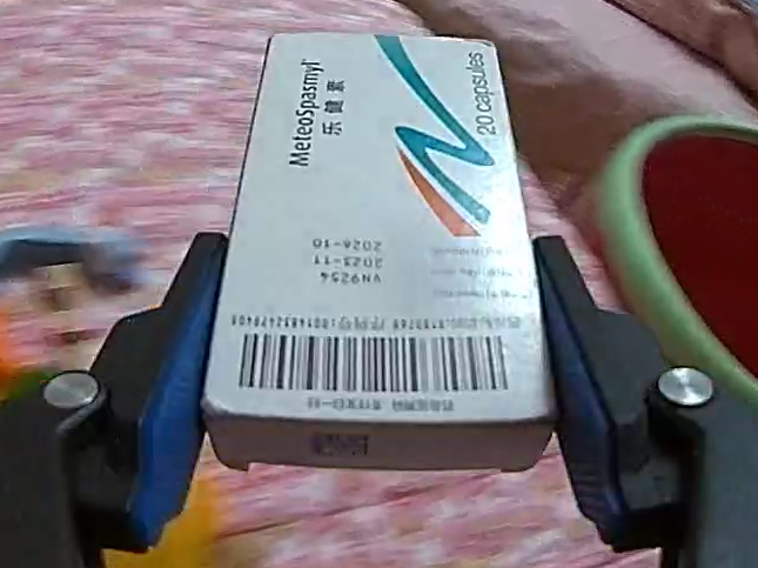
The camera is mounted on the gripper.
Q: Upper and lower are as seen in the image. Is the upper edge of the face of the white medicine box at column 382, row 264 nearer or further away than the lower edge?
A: Further away
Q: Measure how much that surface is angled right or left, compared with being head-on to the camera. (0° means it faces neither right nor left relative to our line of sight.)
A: 3° right
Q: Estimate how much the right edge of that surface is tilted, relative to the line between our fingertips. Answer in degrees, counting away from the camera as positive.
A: 2
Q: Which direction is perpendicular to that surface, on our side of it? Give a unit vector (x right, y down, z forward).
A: x=0.04, y=-0.54, z=-0.84
